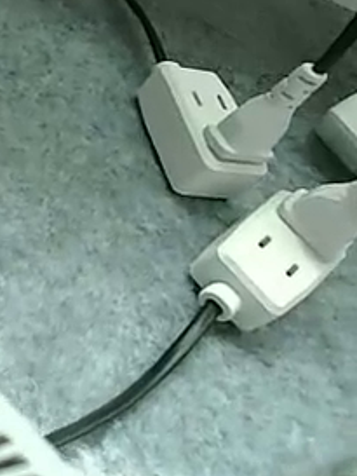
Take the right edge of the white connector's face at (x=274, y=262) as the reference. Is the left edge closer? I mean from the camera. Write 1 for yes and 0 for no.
1
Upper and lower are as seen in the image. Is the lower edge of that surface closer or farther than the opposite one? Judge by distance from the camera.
Closer
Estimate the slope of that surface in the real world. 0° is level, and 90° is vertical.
10 degrees
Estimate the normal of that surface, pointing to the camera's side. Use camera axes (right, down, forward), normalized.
[0.51, -0.40, -0.76]
